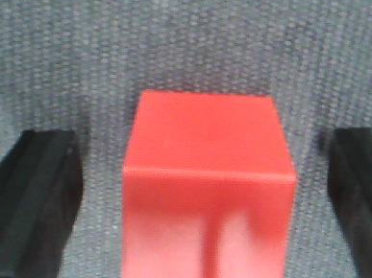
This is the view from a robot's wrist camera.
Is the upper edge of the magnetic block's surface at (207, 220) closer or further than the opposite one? Closer
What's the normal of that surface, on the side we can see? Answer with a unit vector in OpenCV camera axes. [-0.01, 0.53, -0.85]
